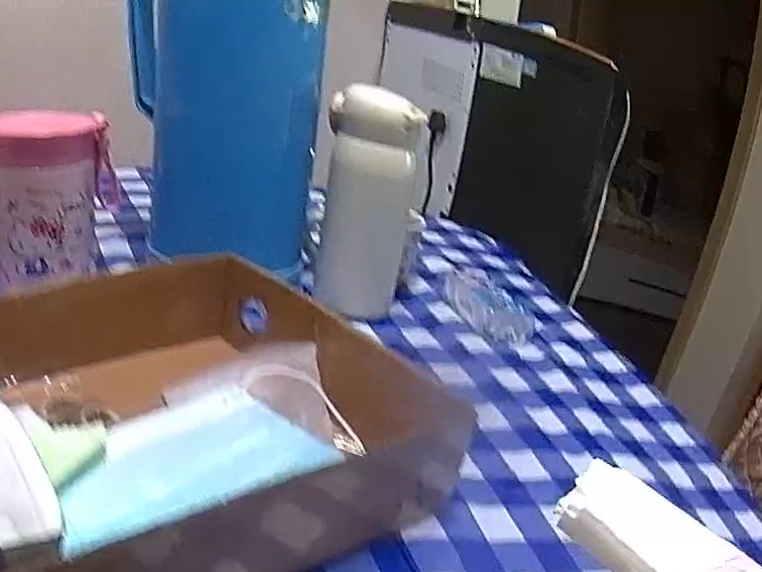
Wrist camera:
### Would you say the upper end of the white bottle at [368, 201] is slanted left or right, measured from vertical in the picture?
right

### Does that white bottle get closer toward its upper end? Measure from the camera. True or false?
true

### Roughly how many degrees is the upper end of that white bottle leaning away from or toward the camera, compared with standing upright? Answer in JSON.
{"direction": "away", "degrees": 1}

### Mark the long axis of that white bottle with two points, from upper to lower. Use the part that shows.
[384, 88] and [348, 316]

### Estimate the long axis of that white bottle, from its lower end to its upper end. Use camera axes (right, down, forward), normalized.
(0.22, -0.92, -0.32)

